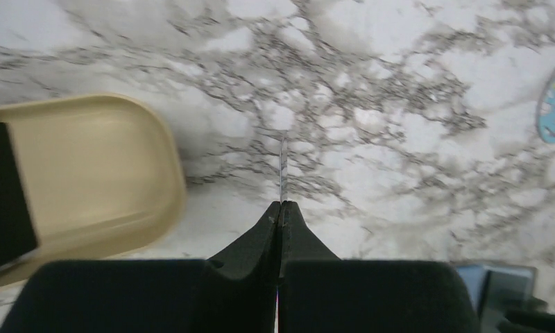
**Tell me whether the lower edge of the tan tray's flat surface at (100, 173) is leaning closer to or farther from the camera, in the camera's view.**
farther

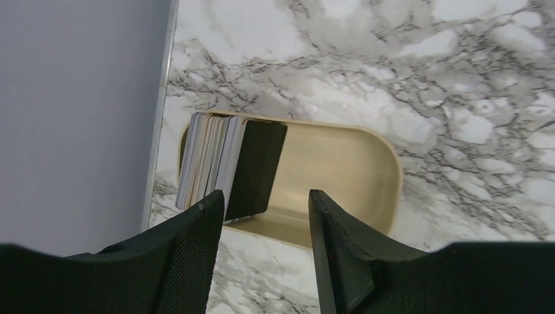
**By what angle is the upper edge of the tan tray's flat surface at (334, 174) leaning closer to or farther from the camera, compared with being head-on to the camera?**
closer by 9 degrees

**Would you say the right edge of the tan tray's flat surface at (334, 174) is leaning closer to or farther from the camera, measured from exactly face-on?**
closer

